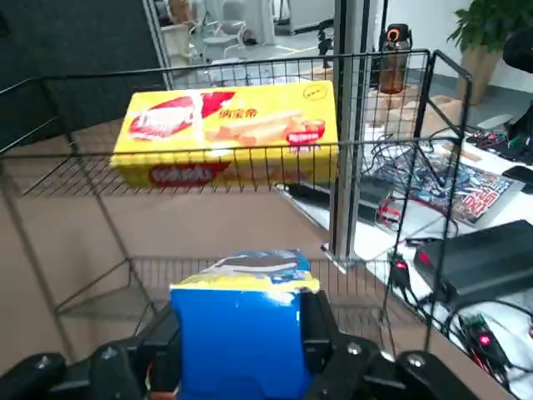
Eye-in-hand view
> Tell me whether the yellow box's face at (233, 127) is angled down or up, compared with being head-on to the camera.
up
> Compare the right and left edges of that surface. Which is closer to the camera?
right
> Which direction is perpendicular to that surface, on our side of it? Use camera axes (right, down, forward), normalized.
x=-0.13, y=-0.52, z=-0.85
